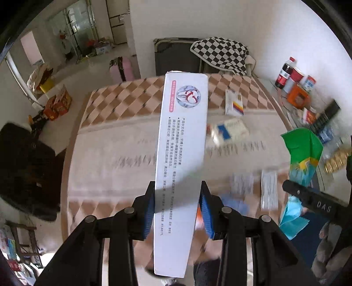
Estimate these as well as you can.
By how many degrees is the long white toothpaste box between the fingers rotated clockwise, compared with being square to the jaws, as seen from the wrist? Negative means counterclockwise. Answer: 5
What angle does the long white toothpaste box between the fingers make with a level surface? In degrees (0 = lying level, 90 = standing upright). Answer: 25 degrees
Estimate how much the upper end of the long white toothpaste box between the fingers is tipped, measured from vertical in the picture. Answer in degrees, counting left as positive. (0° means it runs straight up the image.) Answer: -6
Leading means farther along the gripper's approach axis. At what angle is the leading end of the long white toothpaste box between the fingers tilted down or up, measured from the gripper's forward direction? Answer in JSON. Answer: {"direction": "up", "degrees": 73}
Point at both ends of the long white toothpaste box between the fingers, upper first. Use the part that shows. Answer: (187, 72) and (167, 277)
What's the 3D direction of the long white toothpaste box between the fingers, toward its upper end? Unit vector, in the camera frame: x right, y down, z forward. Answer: [0.09, -0.99, 0.07]
